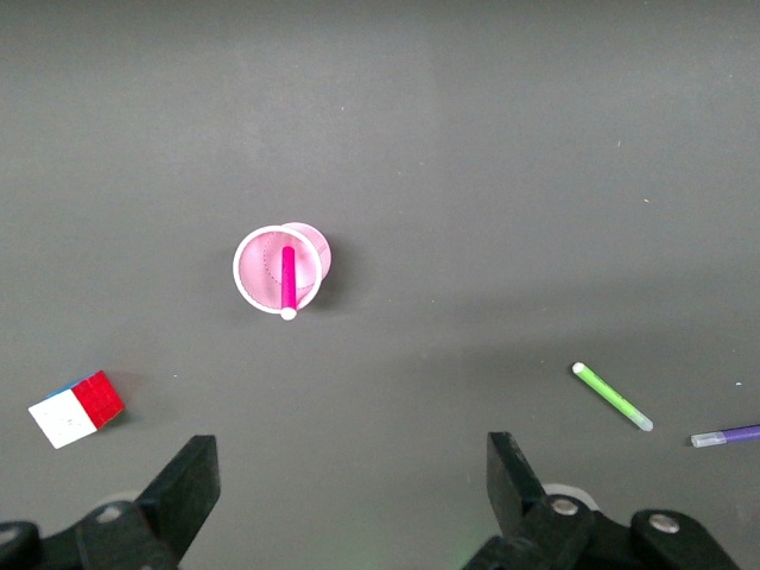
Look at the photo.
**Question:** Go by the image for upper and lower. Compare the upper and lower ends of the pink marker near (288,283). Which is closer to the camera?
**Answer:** Lower

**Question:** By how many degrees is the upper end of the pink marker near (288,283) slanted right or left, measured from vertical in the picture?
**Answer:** Left by 1 degree

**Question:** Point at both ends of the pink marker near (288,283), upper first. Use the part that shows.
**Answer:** (288,246) and (289,320)

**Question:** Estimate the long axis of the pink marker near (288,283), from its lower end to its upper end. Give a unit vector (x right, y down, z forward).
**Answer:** (-0.14, -0.74, 0.66)

